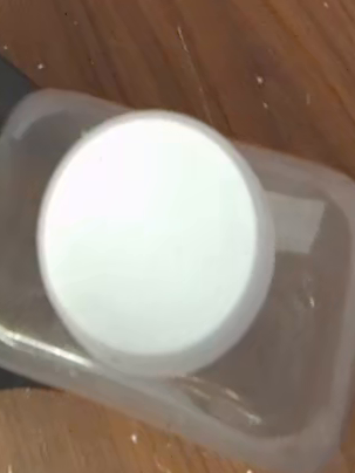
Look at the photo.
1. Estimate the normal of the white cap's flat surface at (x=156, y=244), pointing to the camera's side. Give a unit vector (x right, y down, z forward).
(-0.02, -0.03, -1.00)
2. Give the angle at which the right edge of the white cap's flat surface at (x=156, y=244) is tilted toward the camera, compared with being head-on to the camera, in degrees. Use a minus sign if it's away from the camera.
2
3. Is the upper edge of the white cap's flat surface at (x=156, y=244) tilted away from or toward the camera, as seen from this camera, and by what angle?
1 degree away from the camera.
